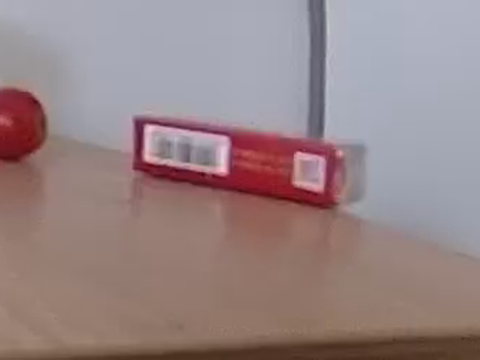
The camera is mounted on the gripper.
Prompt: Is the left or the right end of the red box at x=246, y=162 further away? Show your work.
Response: Ends: right x=360, y=183; left x=131, y=144
Axis, left to right (right, down, forward): x=0.94, y=0.12, z=-0.31
Result: Left.

